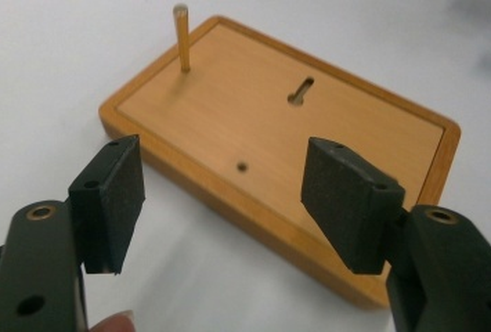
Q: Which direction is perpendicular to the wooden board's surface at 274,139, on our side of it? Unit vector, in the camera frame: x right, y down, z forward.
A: [0.13, -0.52, -0.84]
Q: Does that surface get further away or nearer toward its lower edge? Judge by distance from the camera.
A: nearer
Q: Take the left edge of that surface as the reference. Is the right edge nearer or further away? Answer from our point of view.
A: further away
